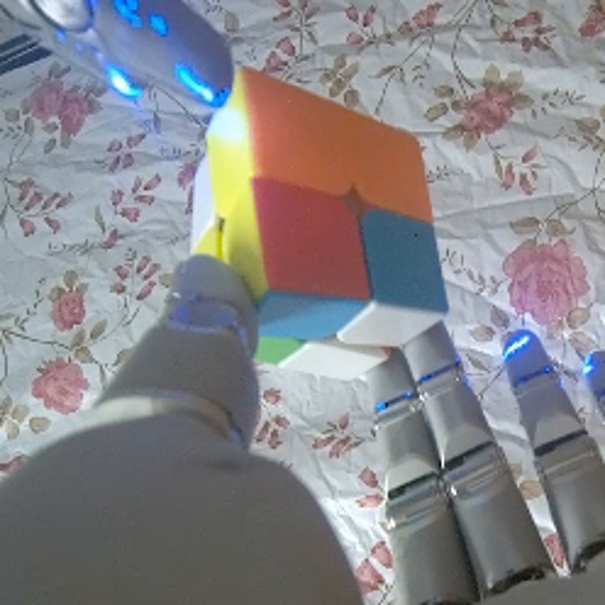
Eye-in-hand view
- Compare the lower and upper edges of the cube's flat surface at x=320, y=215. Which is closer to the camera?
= lower
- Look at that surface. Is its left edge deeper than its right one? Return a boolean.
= false
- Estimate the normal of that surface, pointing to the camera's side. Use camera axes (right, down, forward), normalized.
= x=0.33, y=-0.43, z=-0.84
